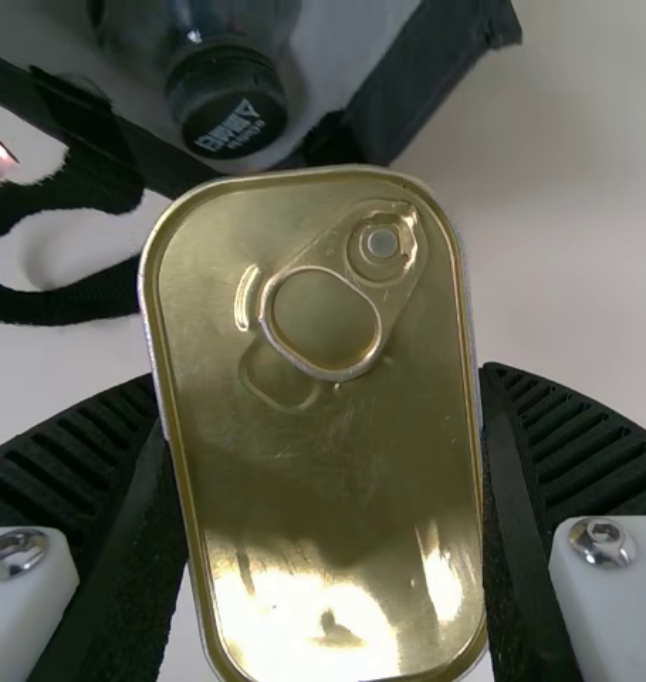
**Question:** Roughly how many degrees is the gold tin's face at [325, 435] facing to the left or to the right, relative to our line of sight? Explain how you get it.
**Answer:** Normal (right, down, forward): [-0.03, 0.04, -1.00]
Result: Left by 1 degree

